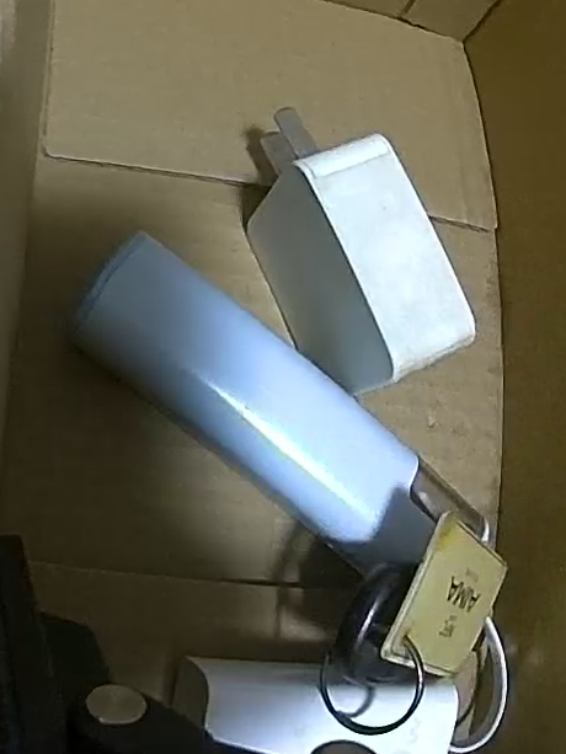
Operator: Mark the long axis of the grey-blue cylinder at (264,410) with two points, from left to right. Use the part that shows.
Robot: (93,280) and (427,547)
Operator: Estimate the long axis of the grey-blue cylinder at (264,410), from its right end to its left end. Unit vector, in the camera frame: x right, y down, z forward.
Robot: (-0.78, -0.60, -0.19)
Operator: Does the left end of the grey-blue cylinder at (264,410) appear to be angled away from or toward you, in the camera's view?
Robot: Toward me
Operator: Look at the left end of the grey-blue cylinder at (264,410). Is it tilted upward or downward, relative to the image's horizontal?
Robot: Upward
